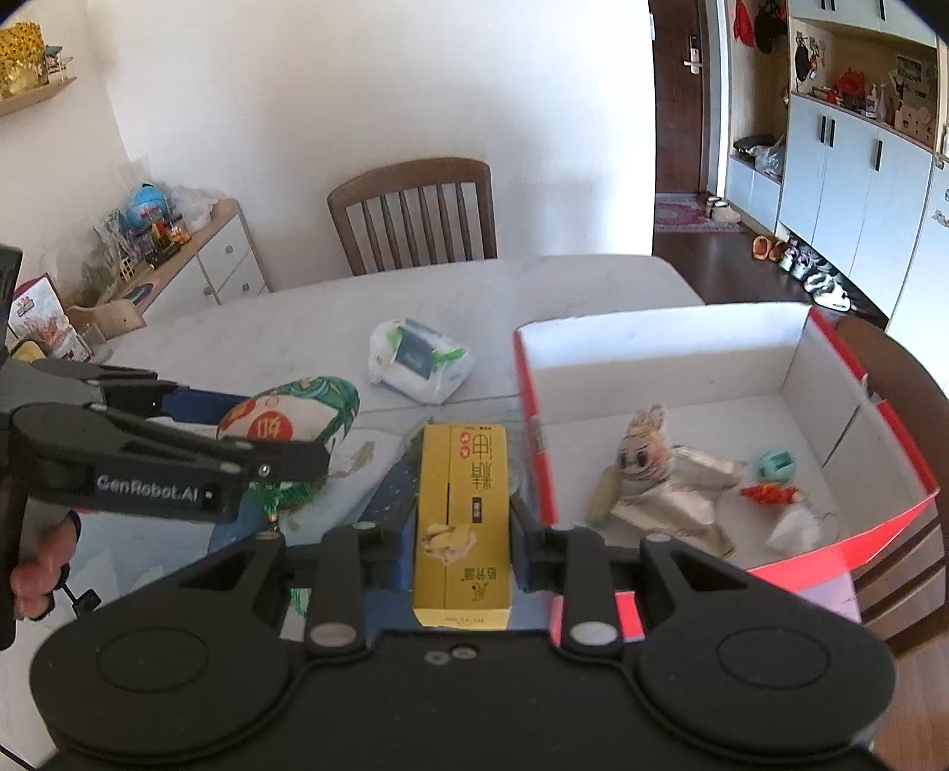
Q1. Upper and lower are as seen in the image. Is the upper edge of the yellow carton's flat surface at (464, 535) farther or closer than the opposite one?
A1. Farther.

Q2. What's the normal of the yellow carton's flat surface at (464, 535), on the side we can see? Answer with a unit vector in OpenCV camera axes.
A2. x=0.02, y=-0.63, z=-0.78

